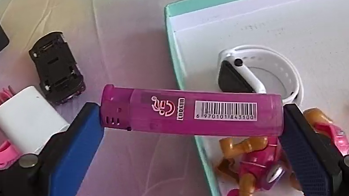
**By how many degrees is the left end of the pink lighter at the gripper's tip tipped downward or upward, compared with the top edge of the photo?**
Upward by 5°

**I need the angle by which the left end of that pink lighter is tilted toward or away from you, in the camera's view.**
Away from me by 3°

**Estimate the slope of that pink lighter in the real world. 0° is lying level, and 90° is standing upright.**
4°

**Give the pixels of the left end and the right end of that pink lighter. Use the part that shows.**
[99, 103] and [283, 118]

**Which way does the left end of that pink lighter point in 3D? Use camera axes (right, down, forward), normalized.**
x=-0.99, y=-0.09, z=0.12

